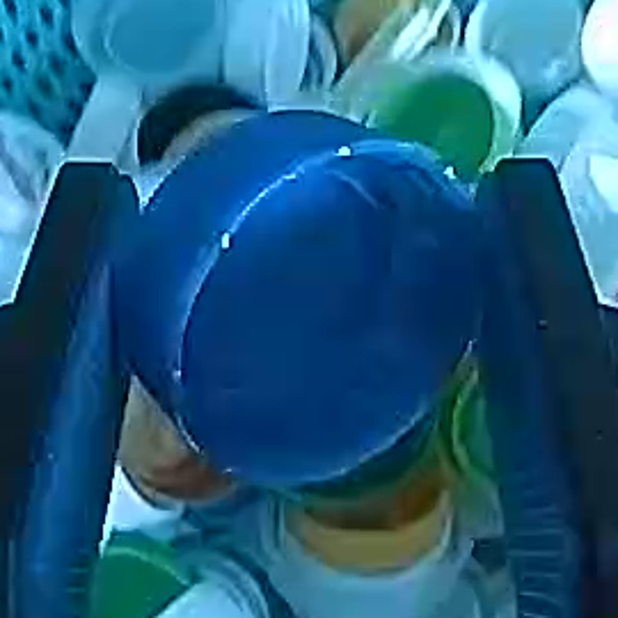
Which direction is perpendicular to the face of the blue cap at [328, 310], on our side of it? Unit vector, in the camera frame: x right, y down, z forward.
(0.47, 0.39, -0.79)
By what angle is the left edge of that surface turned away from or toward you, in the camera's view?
toward by 32 degrees
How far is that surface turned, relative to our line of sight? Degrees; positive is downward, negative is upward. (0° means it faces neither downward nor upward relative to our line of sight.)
27
